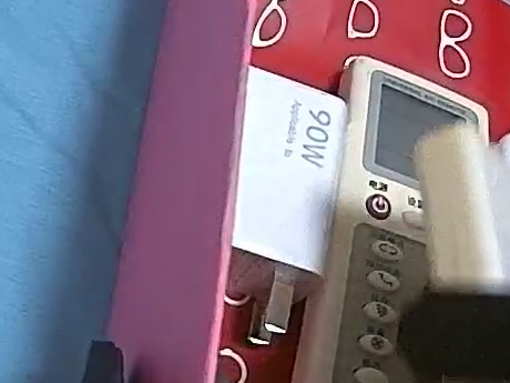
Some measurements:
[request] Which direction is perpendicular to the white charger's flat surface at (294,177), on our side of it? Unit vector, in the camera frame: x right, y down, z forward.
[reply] [0.37, -0.47, -0.80]
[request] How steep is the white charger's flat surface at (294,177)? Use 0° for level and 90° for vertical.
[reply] 3 degrees.
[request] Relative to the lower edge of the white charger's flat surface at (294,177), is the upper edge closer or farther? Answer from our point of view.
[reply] Farther.
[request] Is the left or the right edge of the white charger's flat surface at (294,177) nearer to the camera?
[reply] Left.
